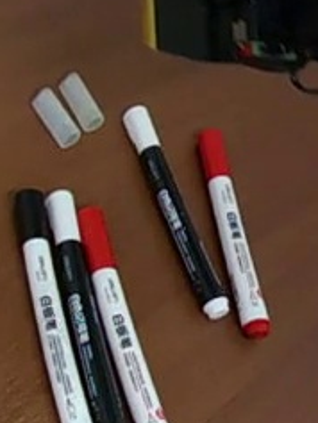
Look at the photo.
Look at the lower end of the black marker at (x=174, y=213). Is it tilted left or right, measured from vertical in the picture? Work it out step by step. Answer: Ends: lower (x=220, y=317); upper (x=133, y=106)
Result: right
